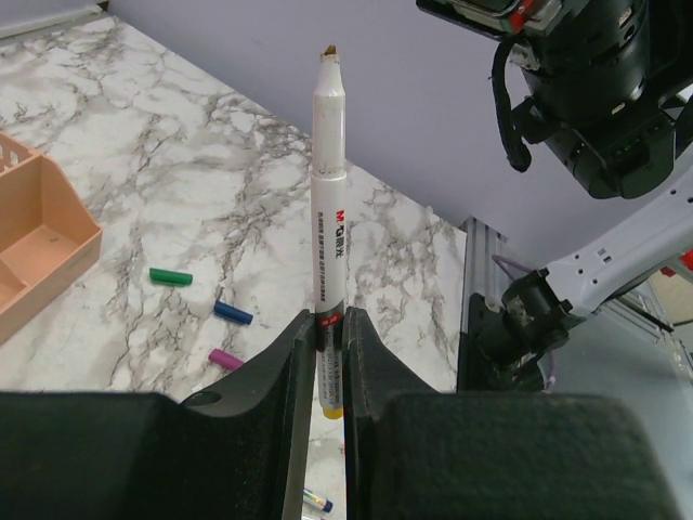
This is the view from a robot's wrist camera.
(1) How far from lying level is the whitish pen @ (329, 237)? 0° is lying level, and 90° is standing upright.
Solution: 58 degrees
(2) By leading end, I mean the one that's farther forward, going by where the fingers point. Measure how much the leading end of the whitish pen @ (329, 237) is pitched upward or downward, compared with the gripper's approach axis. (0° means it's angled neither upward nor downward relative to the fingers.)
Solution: Up by 68 degrees
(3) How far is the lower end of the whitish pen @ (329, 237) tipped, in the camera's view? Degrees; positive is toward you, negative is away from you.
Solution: -29
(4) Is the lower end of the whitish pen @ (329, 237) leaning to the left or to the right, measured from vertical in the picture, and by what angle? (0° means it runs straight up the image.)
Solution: 0 degrees
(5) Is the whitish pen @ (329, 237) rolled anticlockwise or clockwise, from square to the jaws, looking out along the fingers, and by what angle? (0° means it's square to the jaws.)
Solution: Clockwise by 1 degree
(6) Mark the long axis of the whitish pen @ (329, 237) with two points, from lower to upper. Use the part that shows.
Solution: (330, 418) and (329, 45)
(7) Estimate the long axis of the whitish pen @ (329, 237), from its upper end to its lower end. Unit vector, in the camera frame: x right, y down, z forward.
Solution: [-0.02, 0.89, 0.46]
